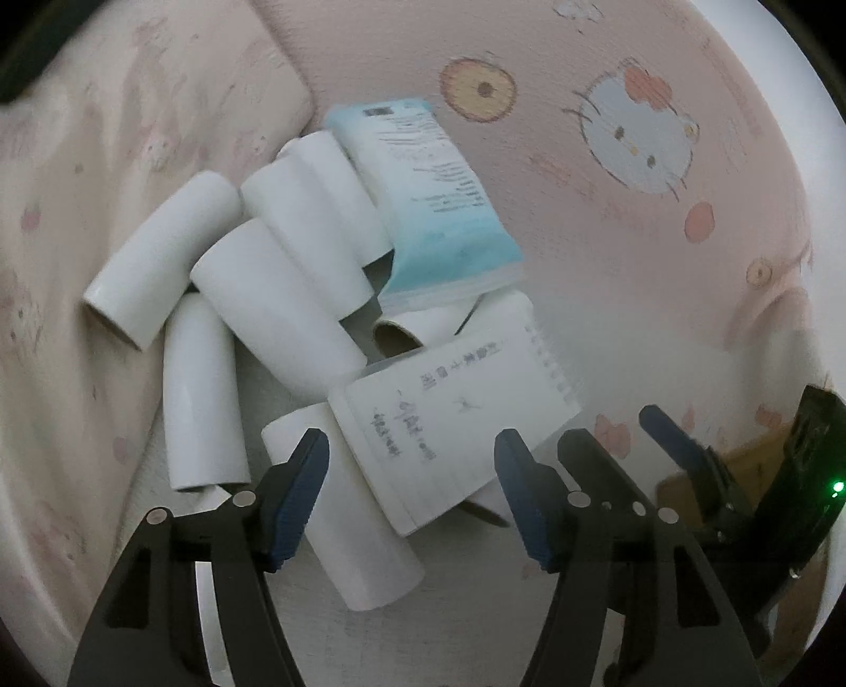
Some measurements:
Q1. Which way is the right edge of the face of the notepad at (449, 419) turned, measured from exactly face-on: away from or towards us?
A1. Away

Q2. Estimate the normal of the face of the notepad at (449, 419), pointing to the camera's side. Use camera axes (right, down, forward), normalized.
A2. x=0.35, y=-0.41, z=-0.84

